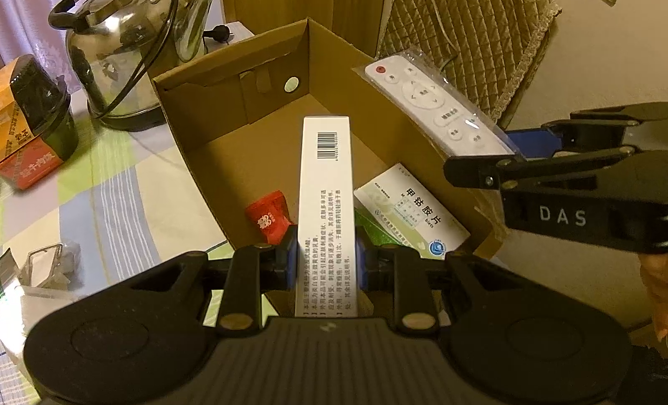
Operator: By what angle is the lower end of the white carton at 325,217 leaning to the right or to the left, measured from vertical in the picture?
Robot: 0 deg
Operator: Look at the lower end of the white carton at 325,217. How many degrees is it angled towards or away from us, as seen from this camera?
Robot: towards us by 25 deg
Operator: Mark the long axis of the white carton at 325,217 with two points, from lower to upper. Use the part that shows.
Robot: 324,317 and 326,116
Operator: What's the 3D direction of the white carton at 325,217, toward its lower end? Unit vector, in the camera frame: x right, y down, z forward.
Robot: x=0.00, y=0.91, z=-0.42
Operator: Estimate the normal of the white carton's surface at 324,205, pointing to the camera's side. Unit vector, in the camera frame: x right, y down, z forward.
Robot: x=0.02, y=-0.42, z=-0.91
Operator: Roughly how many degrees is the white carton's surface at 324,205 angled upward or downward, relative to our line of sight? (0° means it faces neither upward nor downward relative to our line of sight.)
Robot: upward by 24 deg
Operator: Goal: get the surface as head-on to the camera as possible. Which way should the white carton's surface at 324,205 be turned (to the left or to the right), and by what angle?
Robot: 0 deg
